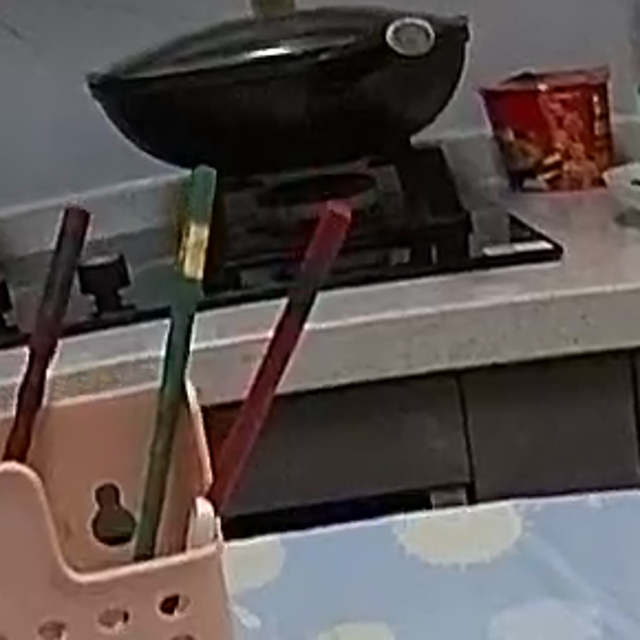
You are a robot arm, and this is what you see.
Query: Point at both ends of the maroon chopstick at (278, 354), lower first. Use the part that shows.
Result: (212, 509) and (342, 199)
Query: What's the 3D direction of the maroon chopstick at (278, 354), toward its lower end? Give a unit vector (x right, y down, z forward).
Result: x=-0.37, y=0.85, z=0.37
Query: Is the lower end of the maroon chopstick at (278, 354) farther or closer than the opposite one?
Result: farther
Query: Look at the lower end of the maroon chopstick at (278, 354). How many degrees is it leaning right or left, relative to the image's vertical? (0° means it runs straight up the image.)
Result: 23° left
